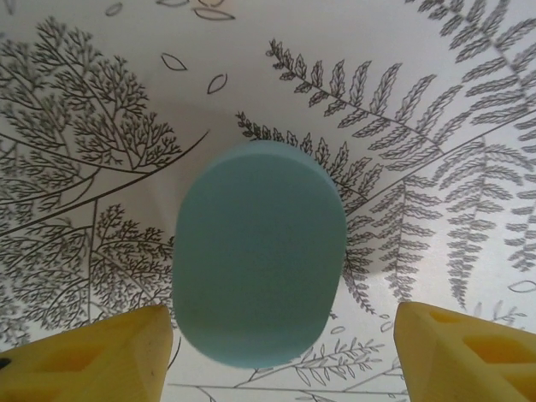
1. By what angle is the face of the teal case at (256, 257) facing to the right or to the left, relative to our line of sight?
left by 3°
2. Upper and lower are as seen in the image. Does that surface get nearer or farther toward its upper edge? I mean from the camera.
nearer
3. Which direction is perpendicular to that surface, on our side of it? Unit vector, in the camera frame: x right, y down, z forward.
[-0.01, 0.32, -0.95]
